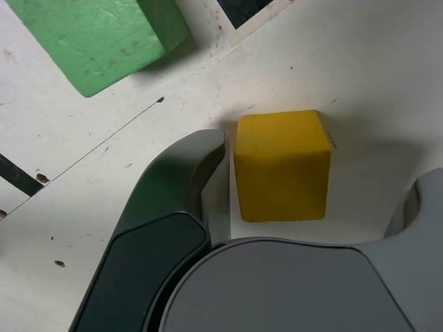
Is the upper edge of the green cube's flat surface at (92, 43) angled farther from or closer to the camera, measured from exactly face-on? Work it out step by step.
Normal (right, down, forward): [-0.10, 0.57, -0.81]
Result: Closer
